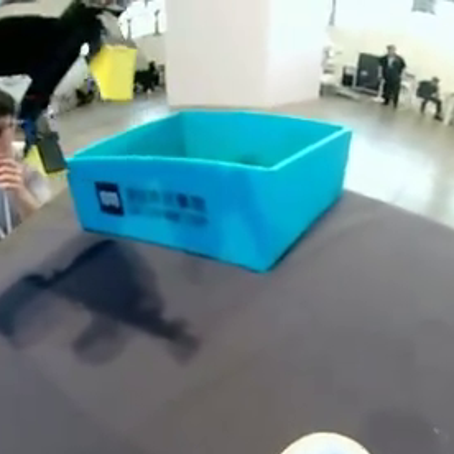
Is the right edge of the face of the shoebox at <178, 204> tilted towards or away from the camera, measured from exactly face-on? towards
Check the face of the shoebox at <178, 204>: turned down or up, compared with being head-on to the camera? down
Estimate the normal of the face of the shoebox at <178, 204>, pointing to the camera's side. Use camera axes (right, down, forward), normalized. [-0.52, 0.44, -0.73]
